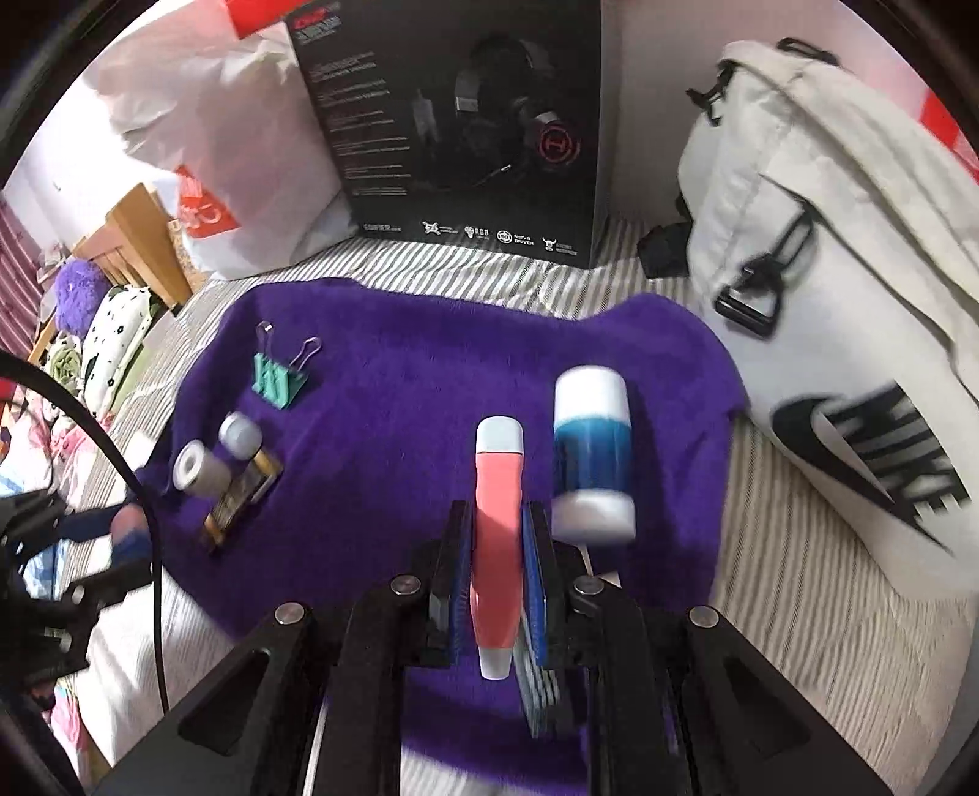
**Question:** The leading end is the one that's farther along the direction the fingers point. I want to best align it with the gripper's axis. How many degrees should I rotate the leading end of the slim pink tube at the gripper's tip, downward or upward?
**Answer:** turn it down by 51 degrees

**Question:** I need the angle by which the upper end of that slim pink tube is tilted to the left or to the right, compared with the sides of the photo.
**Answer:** right by 2 degrees

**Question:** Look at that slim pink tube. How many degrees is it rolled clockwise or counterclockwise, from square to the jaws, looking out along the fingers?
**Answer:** CW by 3 degrees

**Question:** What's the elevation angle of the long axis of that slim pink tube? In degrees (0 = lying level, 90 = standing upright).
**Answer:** 6 degrees

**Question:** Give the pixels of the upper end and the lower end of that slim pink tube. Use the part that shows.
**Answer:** (x=502, y=417) and (x=492, y=679)

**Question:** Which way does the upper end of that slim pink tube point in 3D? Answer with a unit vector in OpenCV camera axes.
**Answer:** [0.05, -0.89, 0.45]

